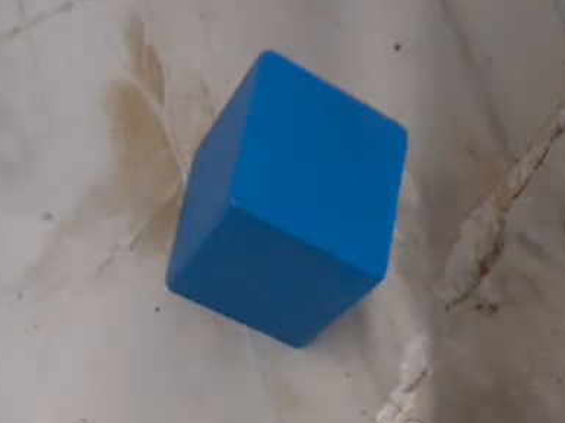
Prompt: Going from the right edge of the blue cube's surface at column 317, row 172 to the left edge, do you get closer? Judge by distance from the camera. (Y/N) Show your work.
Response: Normal (right, down, forward): (0.42, -0.44, -0.79)
Result: Y

